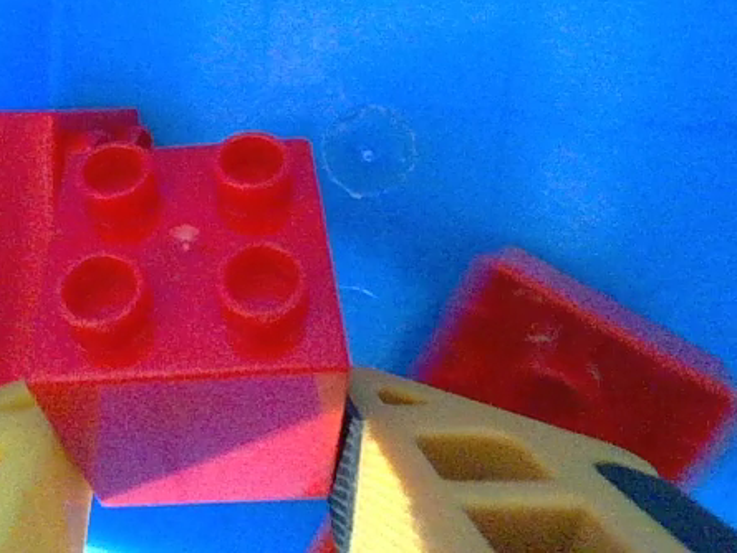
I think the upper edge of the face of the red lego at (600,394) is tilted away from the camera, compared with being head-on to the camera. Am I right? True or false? false
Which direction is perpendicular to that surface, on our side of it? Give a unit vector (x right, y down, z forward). x=-0.25, y=0.18, z=-0.95
